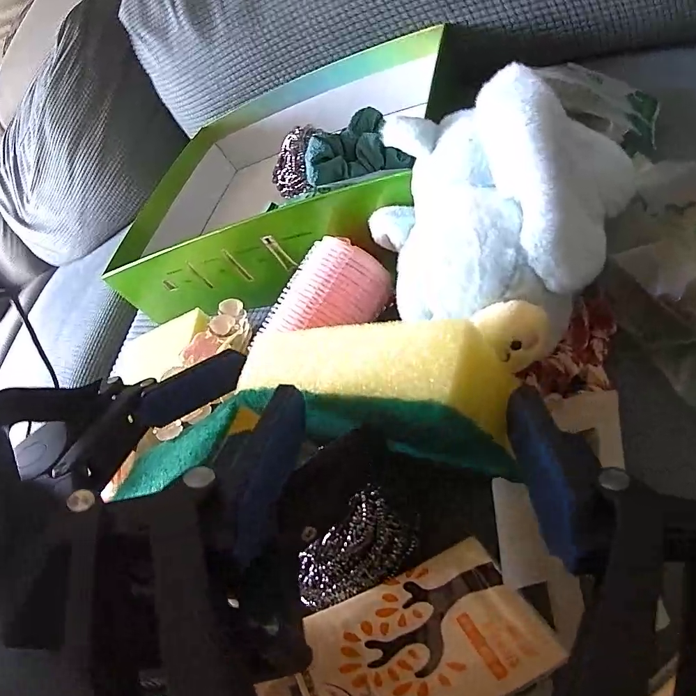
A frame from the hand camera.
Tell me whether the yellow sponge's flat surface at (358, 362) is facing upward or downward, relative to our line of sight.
up
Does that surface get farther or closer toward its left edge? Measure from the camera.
farther
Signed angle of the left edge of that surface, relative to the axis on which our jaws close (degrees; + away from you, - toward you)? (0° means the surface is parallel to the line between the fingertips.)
33
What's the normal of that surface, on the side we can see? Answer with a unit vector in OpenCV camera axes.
(-0.63, -0.44, -0.64)
